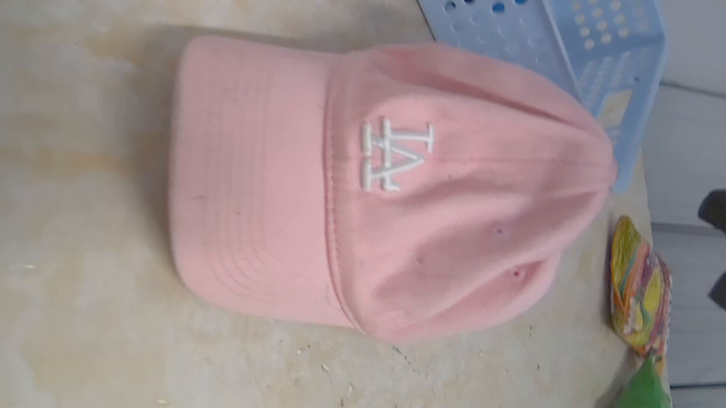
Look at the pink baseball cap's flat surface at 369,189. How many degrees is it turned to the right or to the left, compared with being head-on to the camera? 26 deg to the right.
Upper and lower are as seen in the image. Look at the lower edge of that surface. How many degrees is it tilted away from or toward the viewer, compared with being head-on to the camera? 6 deg away from the viewer.
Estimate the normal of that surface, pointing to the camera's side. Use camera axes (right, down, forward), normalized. (0.42, 0.13, -0.90)
